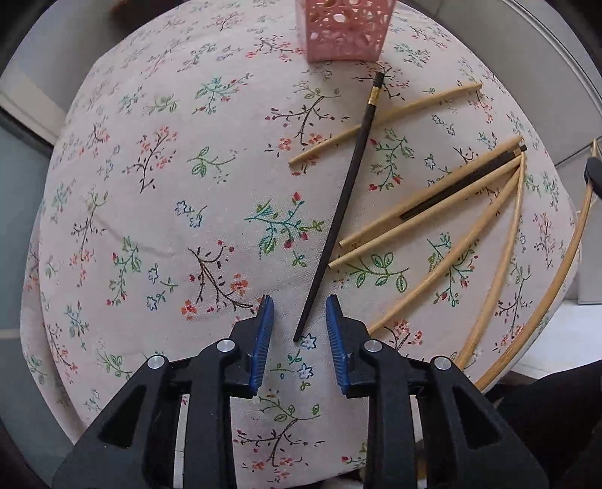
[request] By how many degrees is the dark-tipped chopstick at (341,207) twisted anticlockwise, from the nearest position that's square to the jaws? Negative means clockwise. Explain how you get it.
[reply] Ends: upper (380,72); lower (295,342)
Axis, lower to upper (right, down, forward): x=0.33, y=-0.94, z=0.13
Fingers: x=-0.01, y=-0.26, z=0.97
Result: -20
